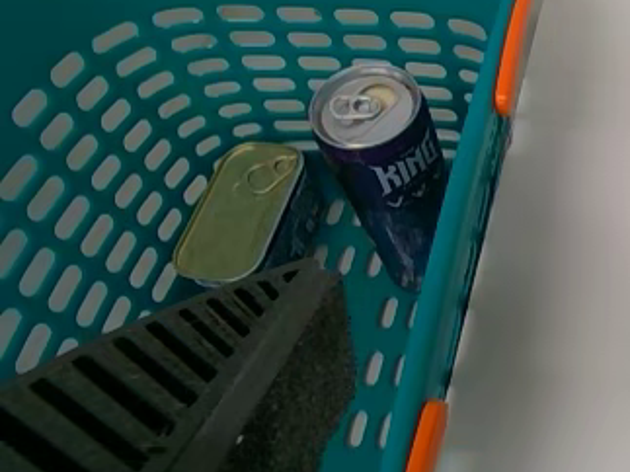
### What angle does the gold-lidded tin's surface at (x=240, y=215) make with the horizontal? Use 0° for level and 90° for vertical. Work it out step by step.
Normal (right, down, forward): x=-0.36, y=-0.53, z=-0.77
Up: x=-0.33, y=-0.50, z=-0.80
Result: 3 degrees

